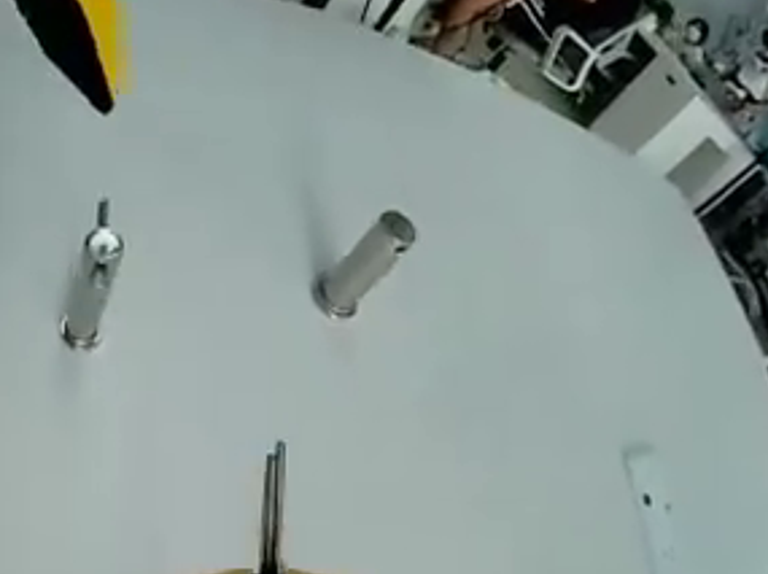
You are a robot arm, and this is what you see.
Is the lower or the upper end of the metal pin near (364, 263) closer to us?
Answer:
the upper end
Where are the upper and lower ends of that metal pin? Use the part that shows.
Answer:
(407, 218) and (321, 308)
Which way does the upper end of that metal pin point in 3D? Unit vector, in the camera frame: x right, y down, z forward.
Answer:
[0.56, -0.54, -0.63]
